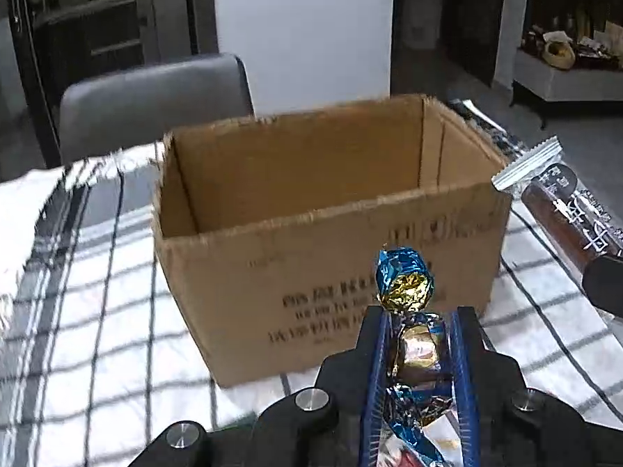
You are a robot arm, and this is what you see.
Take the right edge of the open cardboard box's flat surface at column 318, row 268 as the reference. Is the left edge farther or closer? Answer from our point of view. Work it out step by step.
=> Normal (right, down, forward): (0.21, 0.61, -0.76)
Result: Closer.
